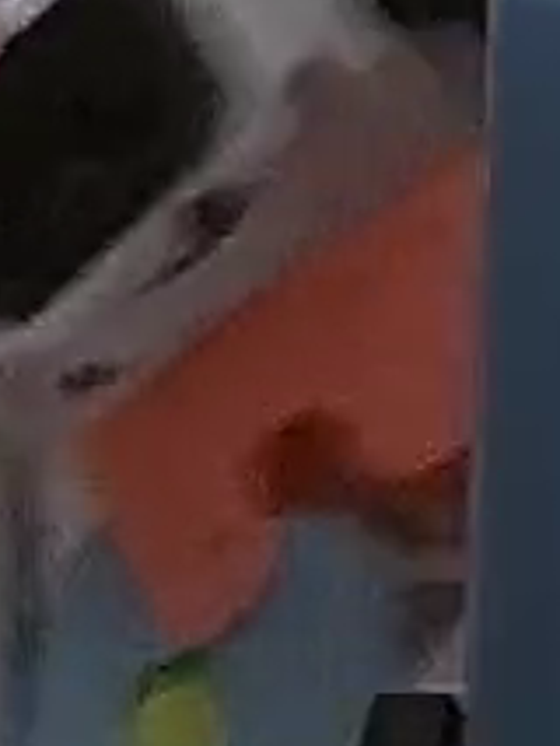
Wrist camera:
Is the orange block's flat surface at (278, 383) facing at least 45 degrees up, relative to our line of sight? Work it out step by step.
Normal (right, down, forward): [-0.39, -0.35, -0.85]
Result: no
